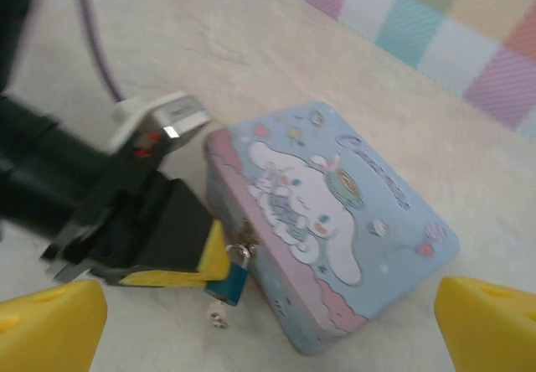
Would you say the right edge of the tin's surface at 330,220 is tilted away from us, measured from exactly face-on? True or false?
True

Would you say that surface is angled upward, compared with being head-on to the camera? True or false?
True

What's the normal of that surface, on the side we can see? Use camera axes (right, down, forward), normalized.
[0.17, -0.58, -0.80]

